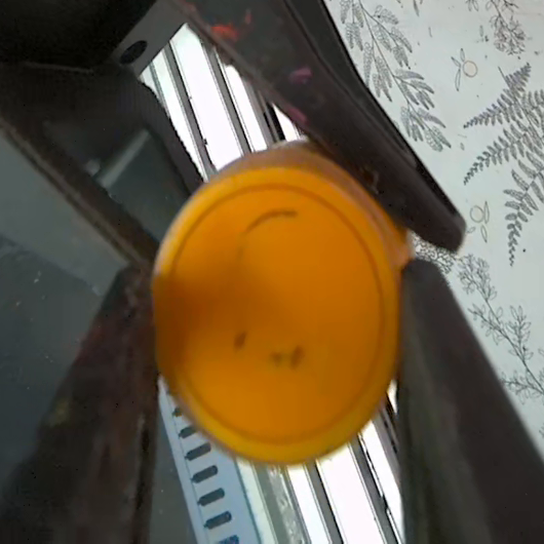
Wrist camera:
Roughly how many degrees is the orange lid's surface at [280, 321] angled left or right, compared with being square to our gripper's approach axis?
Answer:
left by 3 deg
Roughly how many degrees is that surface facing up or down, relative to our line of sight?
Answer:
down by 18 deg
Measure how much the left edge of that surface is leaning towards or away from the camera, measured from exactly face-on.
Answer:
away from the camera by 2 deg
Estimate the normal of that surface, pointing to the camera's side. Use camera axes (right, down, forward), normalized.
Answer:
x=-0.05, y=0.25, z=-0.97
